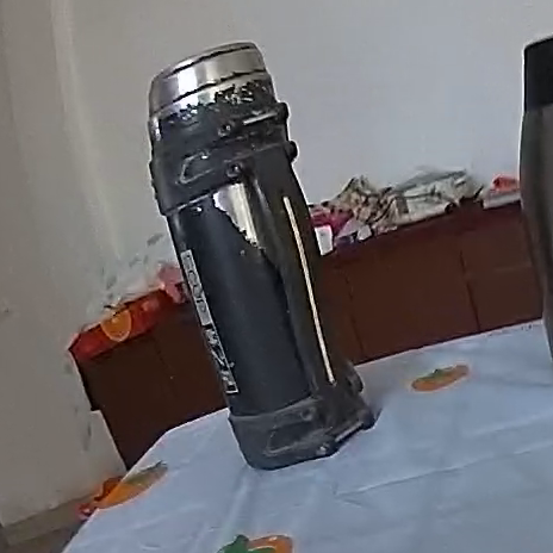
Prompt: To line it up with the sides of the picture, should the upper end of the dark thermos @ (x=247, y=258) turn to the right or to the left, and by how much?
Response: turn it 16° right

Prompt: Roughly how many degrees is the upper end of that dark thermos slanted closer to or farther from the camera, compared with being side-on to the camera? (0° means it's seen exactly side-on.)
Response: 1° closer

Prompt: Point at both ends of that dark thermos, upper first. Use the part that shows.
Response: (x=201, y=52) and (x=316, y=461)

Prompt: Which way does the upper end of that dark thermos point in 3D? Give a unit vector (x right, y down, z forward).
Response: x=-0.33, y=-0.94, z=-0.06

